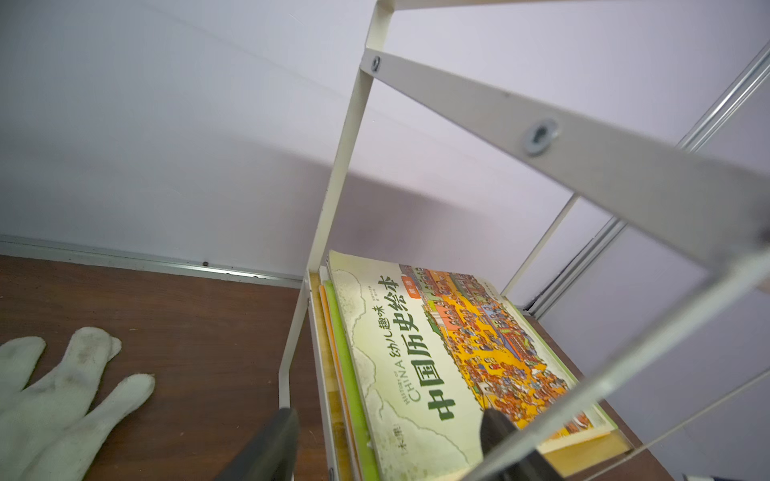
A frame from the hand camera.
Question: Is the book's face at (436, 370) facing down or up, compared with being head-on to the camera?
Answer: up

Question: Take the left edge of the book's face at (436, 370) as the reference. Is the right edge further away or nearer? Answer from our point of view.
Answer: further away

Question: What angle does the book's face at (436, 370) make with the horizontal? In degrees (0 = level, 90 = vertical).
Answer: 2 deg

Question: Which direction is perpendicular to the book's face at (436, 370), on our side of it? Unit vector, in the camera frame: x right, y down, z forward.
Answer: [0.36, -0.80, -0.48]

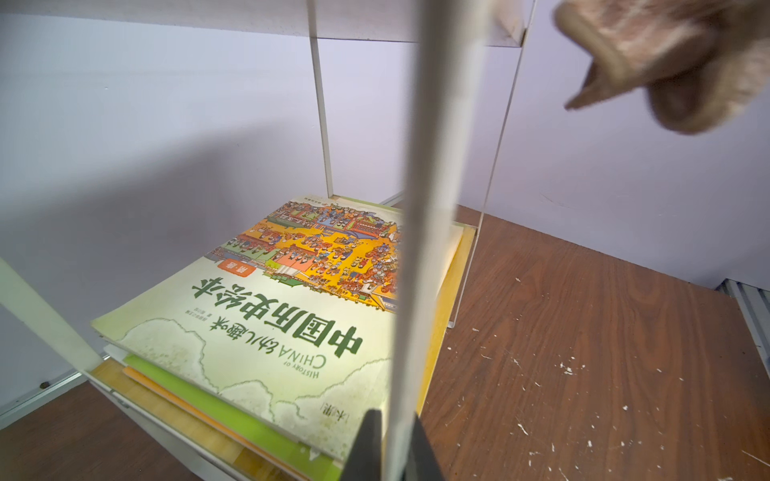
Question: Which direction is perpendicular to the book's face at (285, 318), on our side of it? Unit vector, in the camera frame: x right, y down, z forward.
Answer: [0.02, -0.81, -0.59]

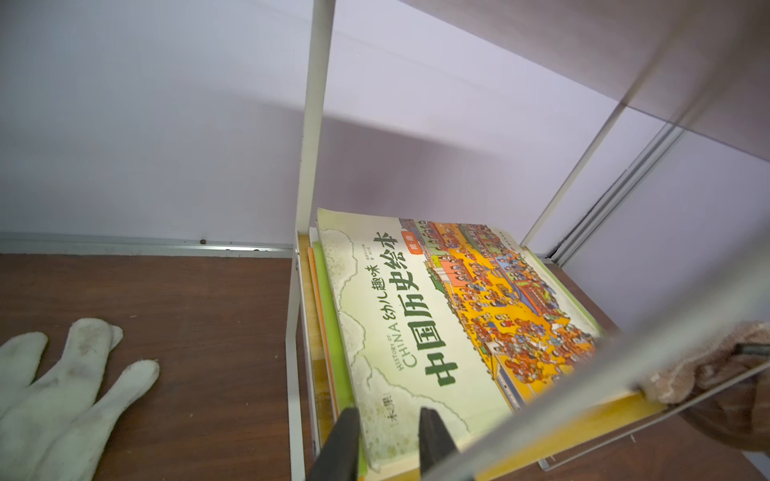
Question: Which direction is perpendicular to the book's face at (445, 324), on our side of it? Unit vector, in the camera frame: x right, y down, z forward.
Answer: [0.27, -0.76, -0.59]

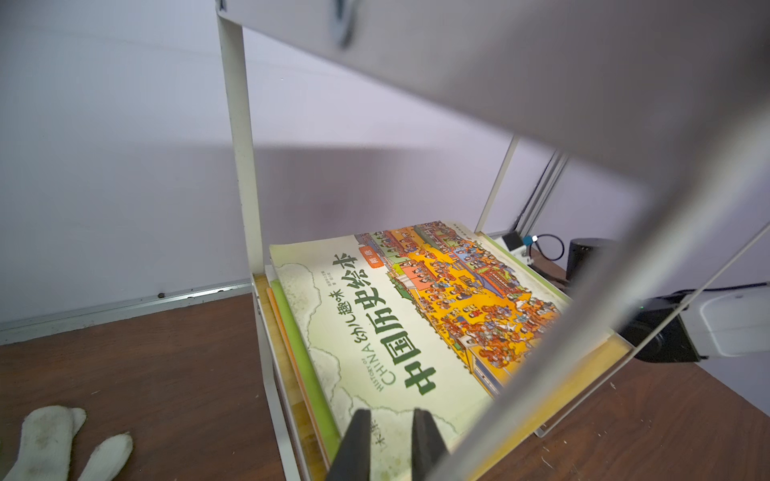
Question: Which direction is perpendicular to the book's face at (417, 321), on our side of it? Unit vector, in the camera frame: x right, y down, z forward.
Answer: [0.17, -0.81, -0.56]

